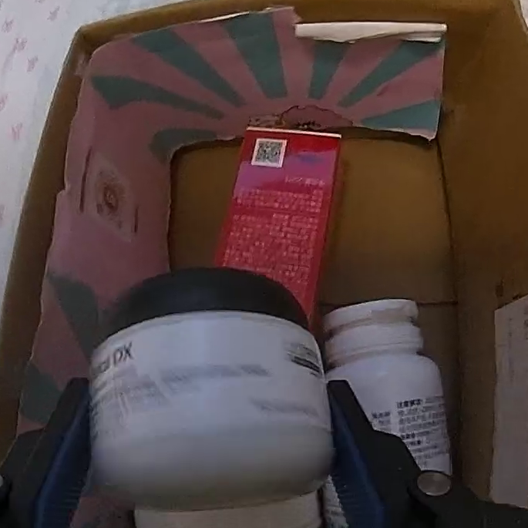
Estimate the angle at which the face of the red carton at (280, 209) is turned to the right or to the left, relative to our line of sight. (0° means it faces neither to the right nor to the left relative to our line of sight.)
9° left

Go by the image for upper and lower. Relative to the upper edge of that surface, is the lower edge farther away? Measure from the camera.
no

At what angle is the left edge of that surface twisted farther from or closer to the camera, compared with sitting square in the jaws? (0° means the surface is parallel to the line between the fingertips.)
16° farther

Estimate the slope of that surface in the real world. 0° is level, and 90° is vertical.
2°

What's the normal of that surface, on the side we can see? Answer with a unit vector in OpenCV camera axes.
x=-0.17, y=-0.29, z=-0.94

